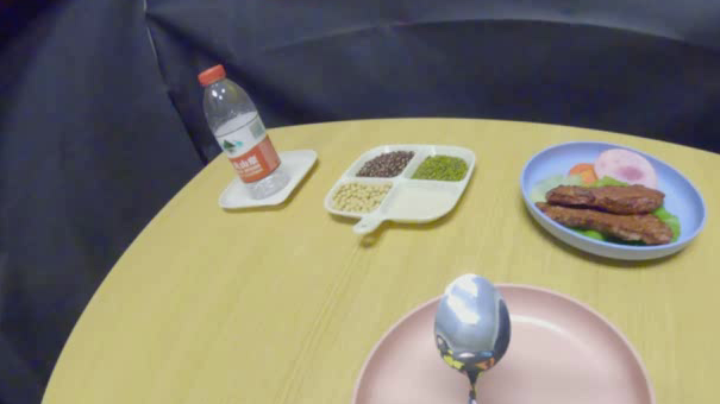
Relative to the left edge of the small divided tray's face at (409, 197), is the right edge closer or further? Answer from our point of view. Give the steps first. Normal (right, down, forward): x=-0.22, y=-0.78, z=-0.59
Result: Closer
